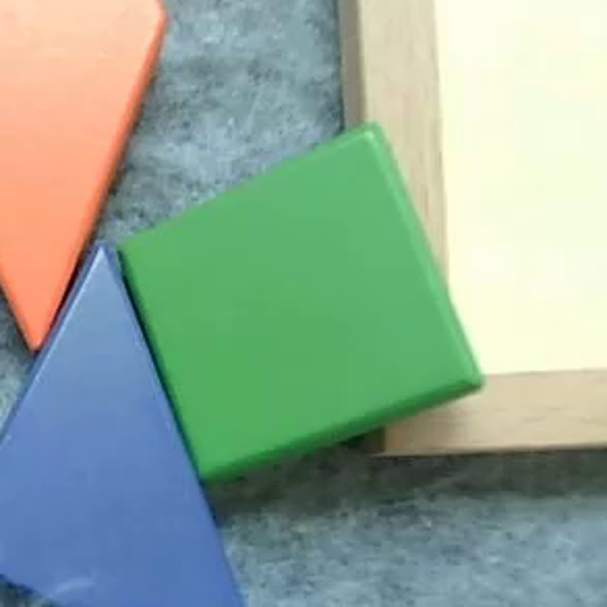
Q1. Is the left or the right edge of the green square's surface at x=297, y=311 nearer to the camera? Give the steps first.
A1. Normal (right, down, forward): [-0.14, -0.20, -0.97]
Result: The right edge

